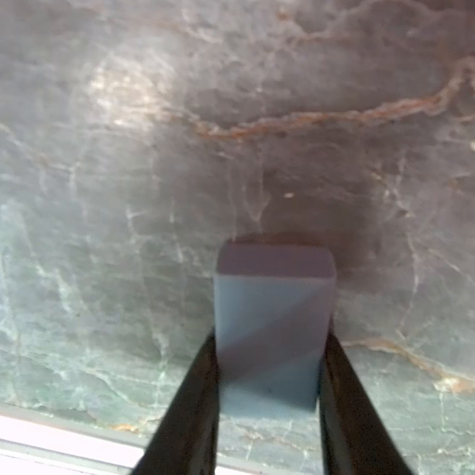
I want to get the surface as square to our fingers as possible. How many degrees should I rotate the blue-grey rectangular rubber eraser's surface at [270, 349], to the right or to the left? 0°
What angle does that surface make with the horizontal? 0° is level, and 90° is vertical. 3°
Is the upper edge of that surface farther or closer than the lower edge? closer
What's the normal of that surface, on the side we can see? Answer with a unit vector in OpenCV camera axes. [-0.08, 0.58, -0.81]
